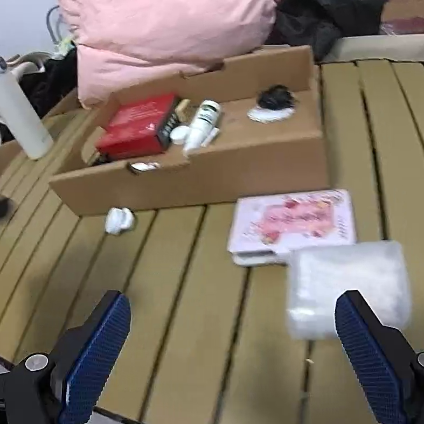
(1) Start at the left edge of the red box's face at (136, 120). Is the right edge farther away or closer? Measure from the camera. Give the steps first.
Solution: Normal (right, down, forward): [-0.32, -0.63, -0.71]
Result: closer
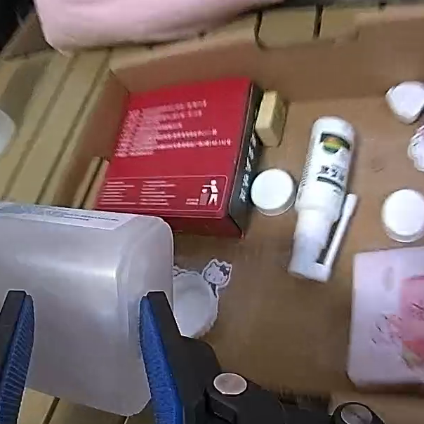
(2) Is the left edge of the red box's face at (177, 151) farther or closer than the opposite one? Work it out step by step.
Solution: Normal (right, down, forward): [-0.39, -0.43, -0.81]
Result: farther
